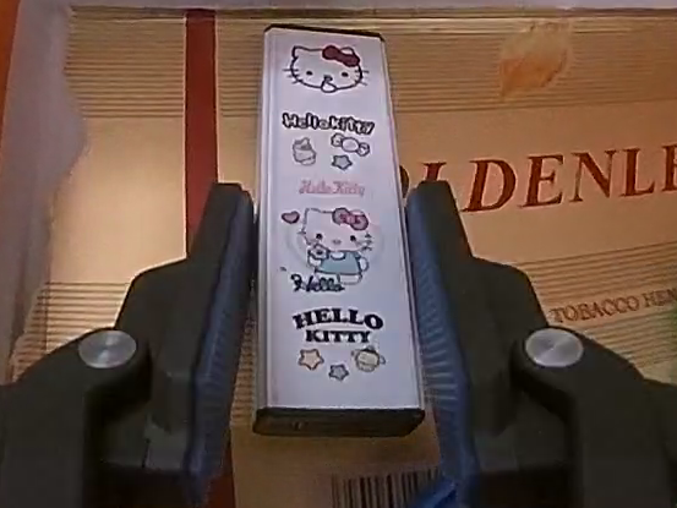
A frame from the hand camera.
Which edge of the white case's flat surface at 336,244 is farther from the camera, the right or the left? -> Right.
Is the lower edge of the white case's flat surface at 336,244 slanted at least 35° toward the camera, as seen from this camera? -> No.
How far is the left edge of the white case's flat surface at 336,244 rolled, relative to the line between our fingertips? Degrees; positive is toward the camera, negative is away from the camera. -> 8
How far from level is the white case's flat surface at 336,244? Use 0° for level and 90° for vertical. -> 8°.
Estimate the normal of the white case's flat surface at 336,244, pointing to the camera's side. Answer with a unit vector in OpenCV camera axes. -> [0.17, -0.40, -0.90]
